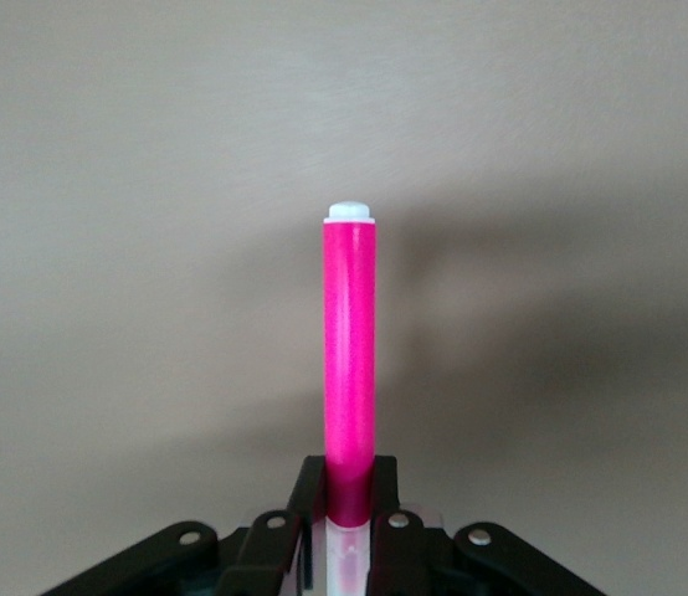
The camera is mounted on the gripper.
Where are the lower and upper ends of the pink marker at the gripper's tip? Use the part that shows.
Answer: (351, 527) and (350, 202)
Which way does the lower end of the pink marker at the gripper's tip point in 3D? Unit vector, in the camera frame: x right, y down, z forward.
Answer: (0.00, 0.99, 0.15)
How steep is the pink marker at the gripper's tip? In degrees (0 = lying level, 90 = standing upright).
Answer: 8 degrees
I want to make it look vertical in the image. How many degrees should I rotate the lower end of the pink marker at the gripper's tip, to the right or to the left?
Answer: 0 degrees
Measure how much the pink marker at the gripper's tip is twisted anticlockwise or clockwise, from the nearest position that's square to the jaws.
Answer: clockwise by 2 degrees
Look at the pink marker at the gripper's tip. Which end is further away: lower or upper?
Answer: the lower end
